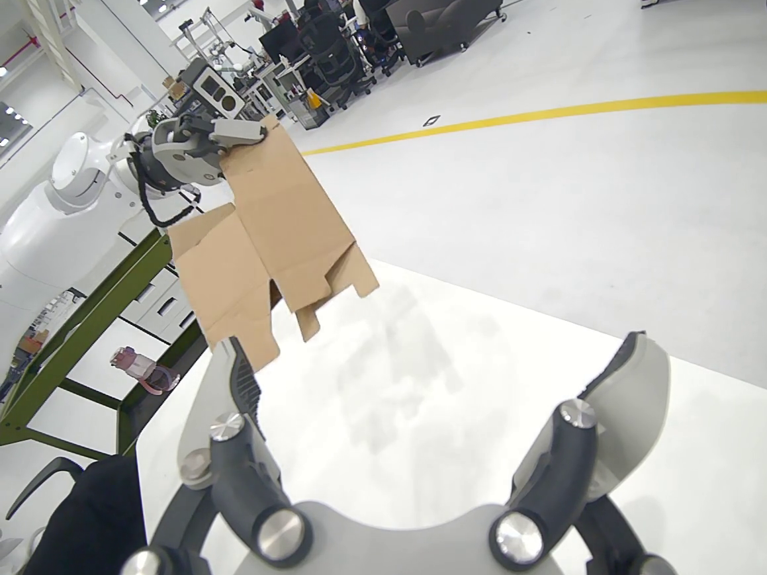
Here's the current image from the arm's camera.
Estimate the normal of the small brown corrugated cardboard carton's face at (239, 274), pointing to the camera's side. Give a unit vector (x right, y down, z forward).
[-0.26, -0.31, -0.91]
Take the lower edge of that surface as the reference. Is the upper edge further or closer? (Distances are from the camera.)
Further.
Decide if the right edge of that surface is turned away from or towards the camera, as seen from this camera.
Towards.
